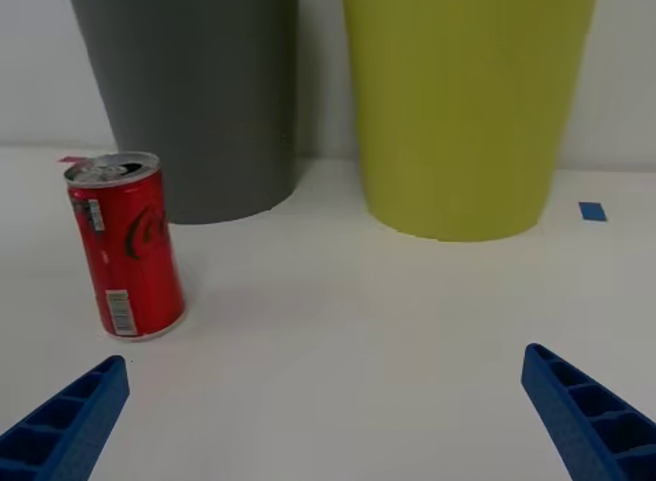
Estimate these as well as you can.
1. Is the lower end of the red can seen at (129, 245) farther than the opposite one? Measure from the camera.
Yes
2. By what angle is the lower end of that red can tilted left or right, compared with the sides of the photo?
Right by 11°
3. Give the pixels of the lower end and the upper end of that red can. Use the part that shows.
(147, 337) and (112, 154)
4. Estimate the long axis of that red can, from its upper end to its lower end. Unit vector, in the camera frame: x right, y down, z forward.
(0.02, 0.89, 0.46)
